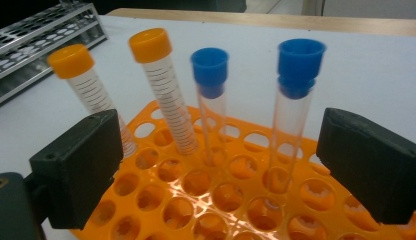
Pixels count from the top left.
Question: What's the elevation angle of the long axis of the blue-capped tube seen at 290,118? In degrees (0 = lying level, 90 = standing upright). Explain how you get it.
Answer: Ends: upper 305,40; lower 275,193
Axis, lower to upper (right, down, forward): [-0.12, -0.71, -0.70]
Up: [-0.16, -0.69, -0.71]
Result: 87°

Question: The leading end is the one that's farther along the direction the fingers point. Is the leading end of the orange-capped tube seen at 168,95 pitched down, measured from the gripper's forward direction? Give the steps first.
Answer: Ends: lower 191,154; upper 144,30
Axis, upper to lower (right, down, forward): [0.20, 0.74, 0.65]
Fingers: [-0.02, -0.31, 0.95]
Result: Yes

